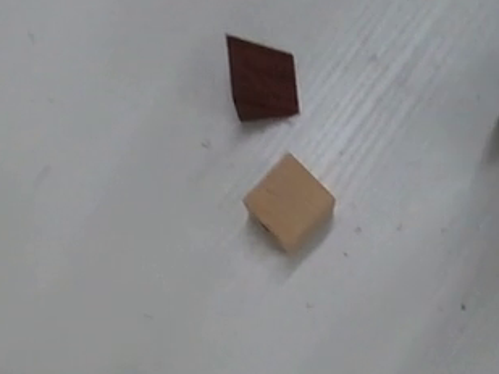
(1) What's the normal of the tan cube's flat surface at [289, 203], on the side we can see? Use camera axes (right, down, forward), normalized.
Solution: [-0.10, -0.23, -0.97]
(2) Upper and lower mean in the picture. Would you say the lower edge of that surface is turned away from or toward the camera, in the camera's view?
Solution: Toward the camera.
